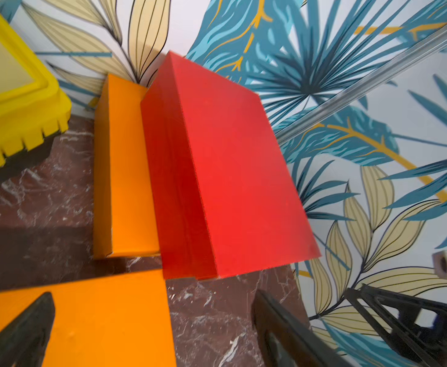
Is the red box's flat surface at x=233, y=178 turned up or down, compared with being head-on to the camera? Up.
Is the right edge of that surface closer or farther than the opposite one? Farther.
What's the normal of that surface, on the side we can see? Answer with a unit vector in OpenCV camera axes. x=0.71, y=-0.38, z=-0.59
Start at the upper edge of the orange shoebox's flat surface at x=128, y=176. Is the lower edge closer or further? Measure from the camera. Closer.
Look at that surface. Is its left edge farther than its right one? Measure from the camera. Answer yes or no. No.
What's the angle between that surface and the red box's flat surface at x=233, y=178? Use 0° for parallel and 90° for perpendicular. 1°.
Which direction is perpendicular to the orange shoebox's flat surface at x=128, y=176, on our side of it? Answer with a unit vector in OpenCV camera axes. x=0.72, y=-0.39, z=-0.57
